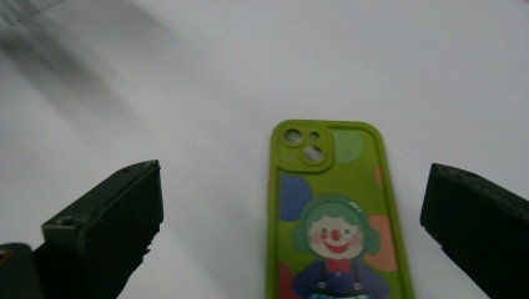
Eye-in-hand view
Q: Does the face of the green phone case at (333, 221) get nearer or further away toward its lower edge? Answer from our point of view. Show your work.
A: Normal (right, down, forward): (-0.01, -0.50, -0.86)
Result: Nearer
